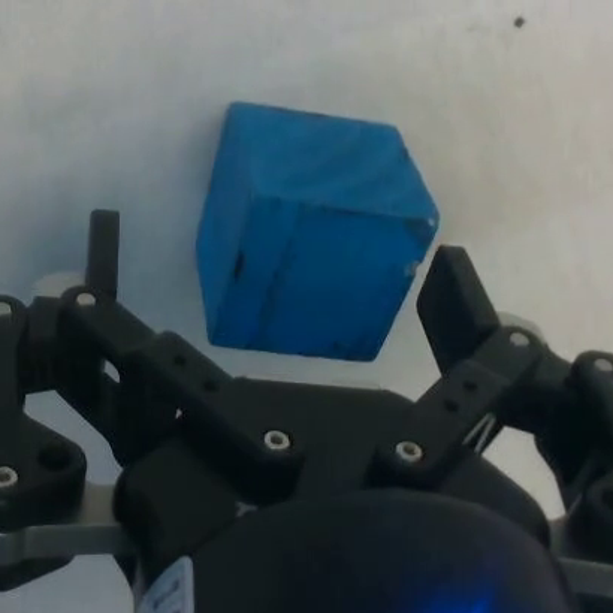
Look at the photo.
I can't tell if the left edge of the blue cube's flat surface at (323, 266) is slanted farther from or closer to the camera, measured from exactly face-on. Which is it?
closer to the camera

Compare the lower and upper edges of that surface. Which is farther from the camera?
the lower edge

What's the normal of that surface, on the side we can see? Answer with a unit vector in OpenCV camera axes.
[0.16, 0.62, -0.77]

